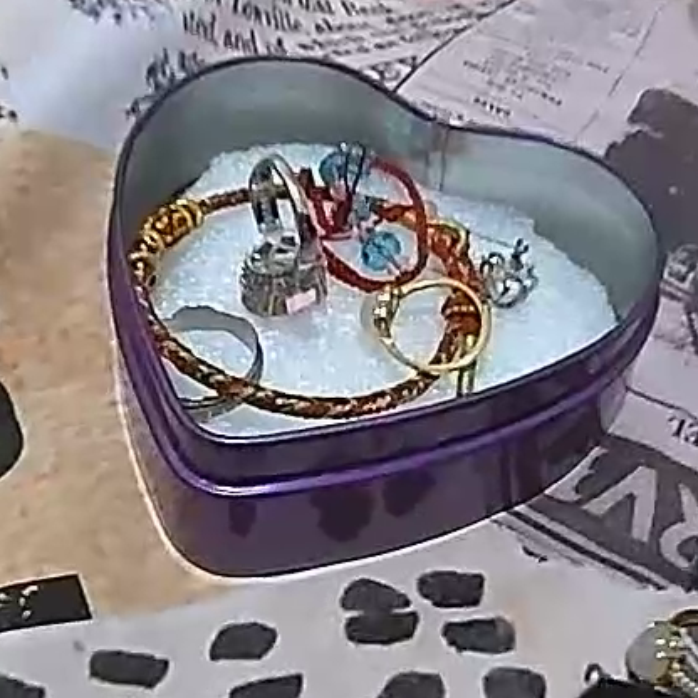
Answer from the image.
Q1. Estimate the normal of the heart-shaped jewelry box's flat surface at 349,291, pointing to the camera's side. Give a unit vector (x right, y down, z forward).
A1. x=0.07, y=-0.69, z=-0.72

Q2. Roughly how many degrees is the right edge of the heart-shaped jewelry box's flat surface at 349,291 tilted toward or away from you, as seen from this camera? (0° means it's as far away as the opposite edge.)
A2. 6° away from me

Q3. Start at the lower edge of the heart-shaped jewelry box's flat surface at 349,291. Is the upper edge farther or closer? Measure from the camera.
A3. Farther

